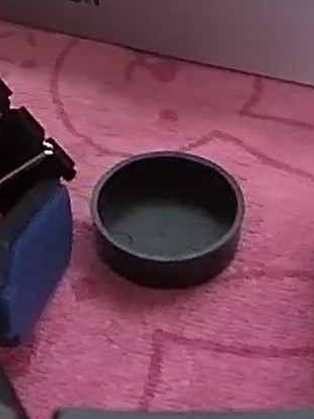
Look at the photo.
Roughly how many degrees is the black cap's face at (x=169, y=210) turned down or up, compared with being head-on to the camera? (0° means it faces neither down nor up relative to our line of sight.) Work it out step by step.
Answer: Normal (right, down, forward): (-0.06, 0.05, -1.00)
Result: 3° down.
